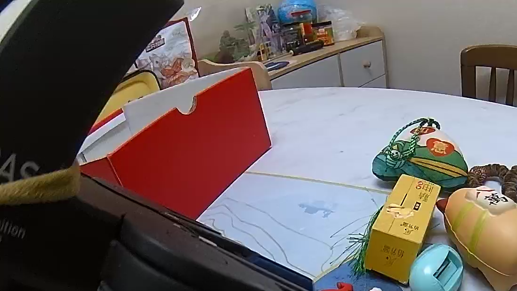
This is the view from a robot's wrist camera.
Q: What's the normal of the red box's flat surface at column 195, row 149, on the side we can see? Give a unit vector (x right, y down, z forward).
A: x=0.80, y=-0.03, z=-0.60
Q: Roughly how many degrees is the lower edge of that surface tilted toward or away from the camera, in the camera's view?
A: 5° toward
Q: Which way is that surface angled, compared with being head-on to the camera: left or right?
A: right
